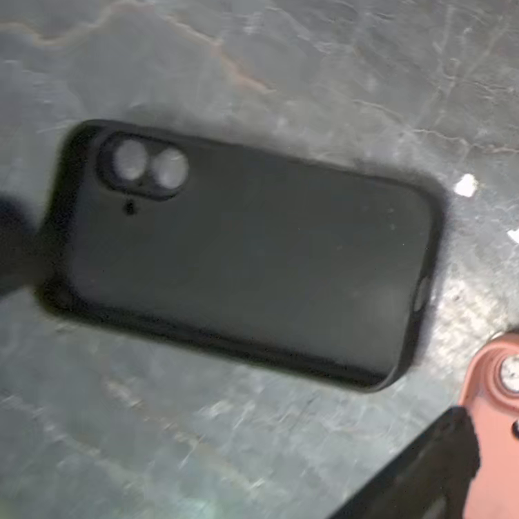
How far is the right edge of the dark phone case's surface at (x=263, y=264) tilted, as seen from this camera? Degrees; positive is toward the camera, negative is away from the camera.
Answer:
43
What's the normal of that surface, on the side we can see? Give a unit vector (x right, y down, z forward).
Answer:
[-0.69, 0.07, -0.72]
